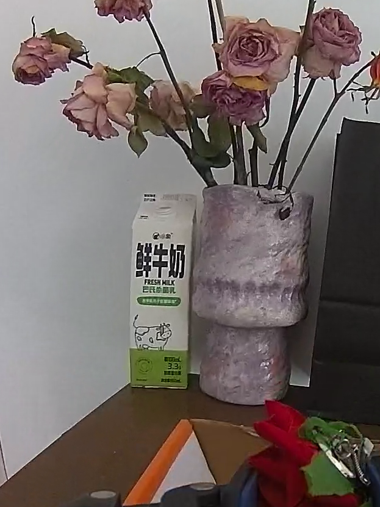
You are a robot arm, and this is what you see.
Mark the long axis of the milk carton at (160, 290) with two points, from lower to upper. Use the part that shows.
(159, 387) and (165, 193)
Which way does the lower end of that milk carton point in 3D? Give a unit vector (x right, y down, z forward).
x=-0.04, y=1.00, z=0.04
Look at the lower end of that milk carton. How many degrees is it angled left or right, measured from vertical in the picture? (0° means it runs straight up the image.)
Left by 2°
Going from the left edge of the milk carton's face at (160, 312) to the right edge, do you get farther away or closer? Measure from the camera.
Closer
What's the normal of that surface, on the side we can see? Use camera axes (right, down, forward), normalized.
x=-0.09, y=0.04, z=-1.00
